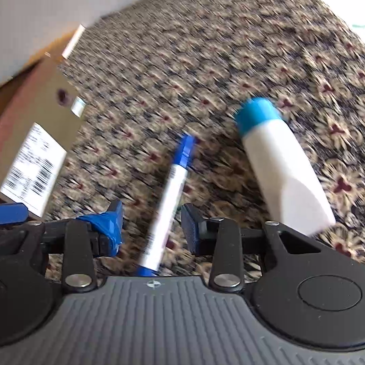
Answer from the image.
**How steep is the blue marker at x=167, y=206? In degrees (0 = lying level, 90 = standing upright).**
1°

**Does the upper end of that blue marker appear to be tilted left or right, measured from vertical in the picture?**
right

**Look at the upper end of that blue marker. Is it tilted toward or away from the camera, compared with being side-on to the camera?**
away

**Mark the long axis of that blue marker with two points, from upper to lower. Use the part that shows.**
x=188, y=134 and x=145, y=278

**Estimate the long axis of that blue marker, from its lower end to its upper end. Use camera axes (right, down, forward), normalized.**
x=0.24, y=-0.89, z=0.40

